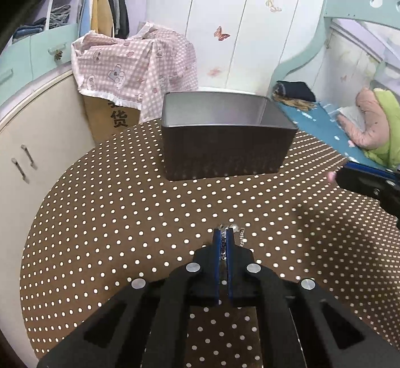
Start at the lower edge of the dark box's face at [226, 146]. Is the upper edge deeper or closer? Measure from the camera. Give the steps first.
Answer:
Normal (right, down, forward): x=0.16, y=0.75, z=-0.64
Result: Closer.
